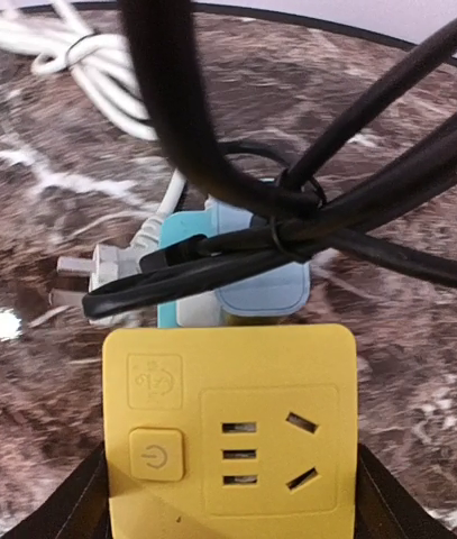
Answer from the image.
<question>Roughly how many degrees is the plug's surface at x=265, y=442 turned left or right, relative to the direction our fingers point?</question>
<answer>Right by 1°</answer>
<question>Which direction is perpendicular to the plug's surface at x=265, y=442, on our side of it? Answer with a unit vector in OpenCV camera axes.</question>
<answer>(0.00, -0.21, -0.98)</answer>
